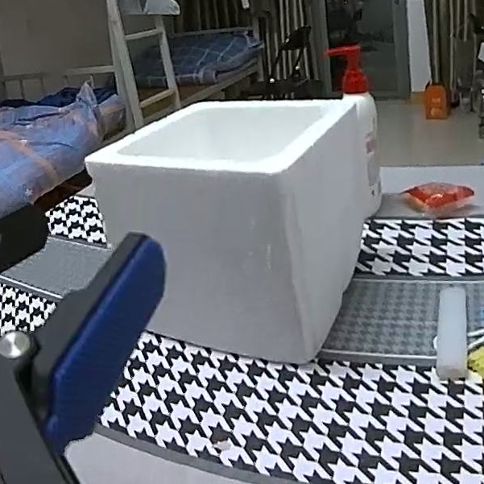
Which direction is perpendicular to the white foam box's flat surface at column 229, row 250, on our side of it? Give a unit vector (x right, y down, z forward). (-0.44, 0.48, -0.76)
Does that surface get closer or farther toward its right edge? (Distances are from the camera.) Closer
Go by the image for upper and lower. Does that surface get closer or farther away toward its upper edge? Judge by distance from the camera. Closer
